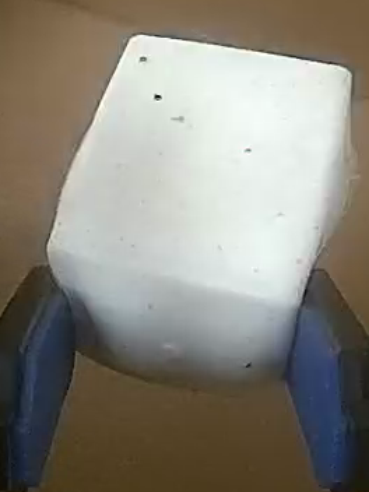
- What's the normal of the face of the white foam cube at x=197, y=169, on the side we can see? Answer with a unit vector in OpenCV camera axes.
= x=-0.04, y=-0.62, z=-0.78
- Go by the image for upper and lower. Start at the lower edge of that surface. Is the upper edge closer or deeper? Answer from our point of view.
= Deeper
